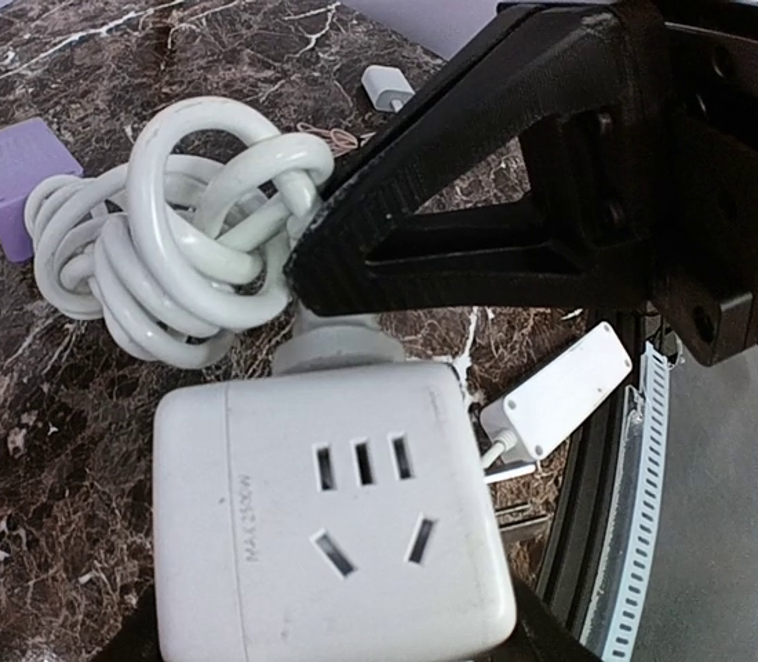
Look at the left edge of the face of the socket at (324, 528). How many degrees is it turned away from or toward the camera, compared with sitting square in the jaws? 3° toward
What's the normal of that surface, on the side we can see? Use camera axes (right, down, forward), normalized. x=0.10, y=-0.51, z=-0.85
